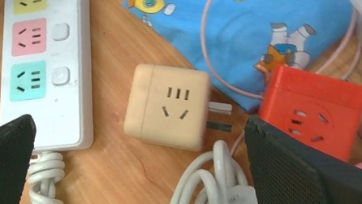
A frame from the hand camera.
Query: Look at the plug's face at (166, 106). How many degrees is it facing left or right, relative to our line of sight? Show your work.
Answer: Normal (right, down, forward): [-0.09, -0.18, -0.98]
Result: left by 8°
